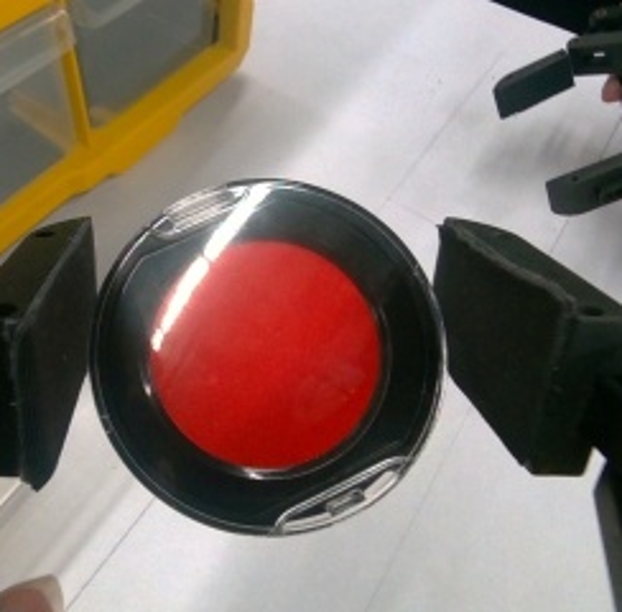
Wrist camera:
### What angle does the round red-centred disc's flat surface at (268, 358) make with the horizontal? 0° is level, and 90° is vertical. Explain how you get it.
Normal (right, down, forward): x=0.18, y=-0.20, z=-0.96
Up: x=0.19, y=-0.52, z=-0.83
Result: 20°

